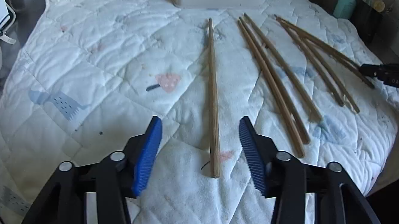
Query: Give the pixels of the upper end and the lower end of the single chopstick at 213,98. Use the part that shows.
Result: 209,18 and 215,178
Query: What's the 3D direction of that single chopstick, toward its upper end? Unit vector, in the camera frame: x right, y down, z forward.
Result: x=0.02, y=-0.83, z=0.56
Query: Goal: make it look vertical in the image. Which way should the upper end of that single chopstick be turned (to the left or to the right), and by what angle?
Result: Turn it 2 degrees right
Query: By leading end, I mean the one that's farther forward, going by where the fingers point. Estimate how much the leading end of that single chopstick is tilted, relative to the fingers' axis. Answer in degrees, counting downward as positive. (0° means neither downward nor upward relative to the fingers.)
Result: -29
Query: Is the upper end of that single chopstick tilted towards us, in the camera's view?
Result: No
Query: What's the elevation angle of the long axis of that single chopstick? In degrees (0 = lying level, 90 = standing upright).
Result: 1 degree
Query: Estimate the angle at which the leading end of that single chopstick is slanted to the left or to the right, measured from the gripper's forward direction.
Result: 1 degree right
